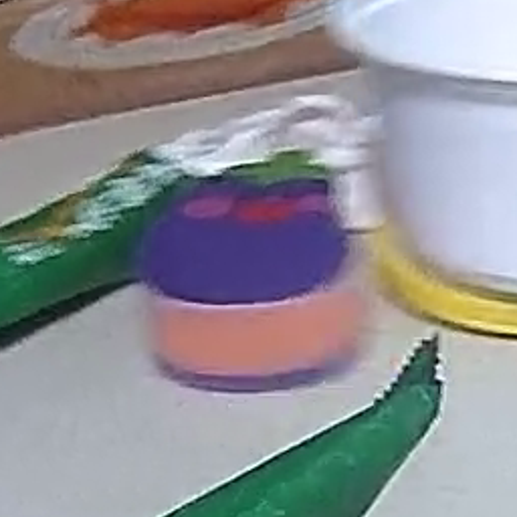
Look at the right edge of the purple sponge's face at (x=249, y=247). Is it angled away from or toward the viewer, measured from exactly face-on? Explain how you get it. Normal (right, down, forward): (-0.11, -0.87, -0.47)
Result: Toward
